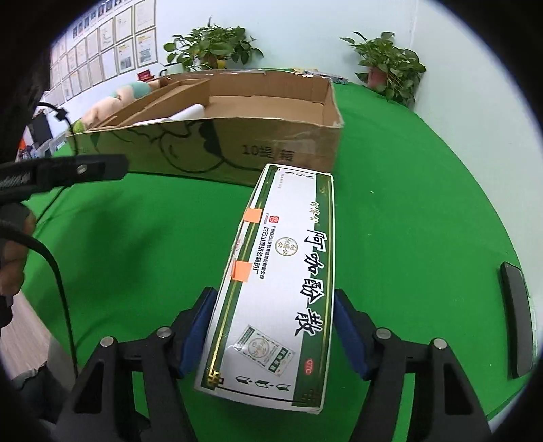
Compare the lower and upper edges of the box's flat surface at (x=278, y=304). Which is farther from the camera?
Upper.

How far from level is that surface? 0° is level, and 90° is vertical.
0 degrees.

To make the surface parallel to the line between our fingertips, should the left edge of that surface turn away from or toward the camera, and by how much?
Turn it 3 degrees away from the camera.

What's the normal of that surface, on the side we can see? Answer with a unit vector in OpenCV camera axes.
x=0.06, y=-0.67, z=-0.74

